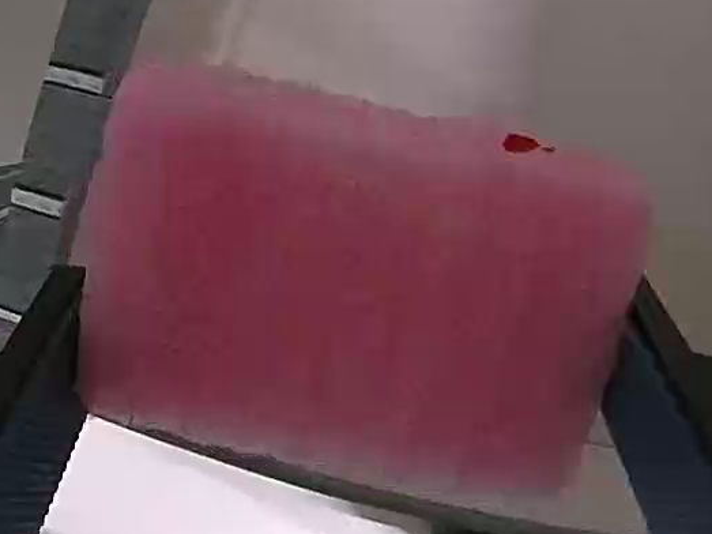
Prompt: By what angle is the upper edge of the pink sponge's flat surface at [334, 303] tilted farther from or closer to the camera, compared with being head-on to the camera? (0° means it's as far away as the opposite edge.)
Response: 21° closer

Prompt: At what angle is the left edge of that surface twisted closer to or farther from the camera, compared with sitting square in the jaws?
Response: 0°

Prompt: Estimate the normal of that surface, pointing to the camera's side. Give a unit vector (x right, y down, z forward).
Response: [0.02, 0.31, -0.95]

